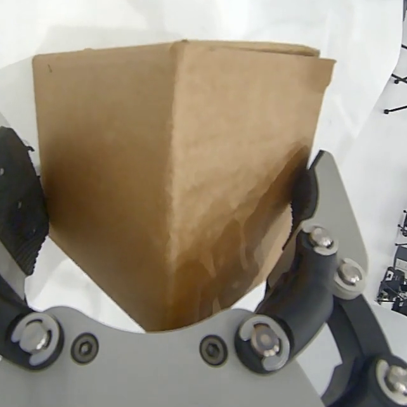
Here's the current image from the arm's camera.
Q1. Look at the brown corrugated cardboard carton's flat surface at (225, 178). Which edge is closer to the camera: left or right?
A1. left

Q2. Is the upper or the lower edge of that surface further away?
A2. lower

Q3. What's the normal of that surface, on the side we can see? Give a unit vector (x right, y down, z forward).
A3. (0.74, 0.37, -0.56)

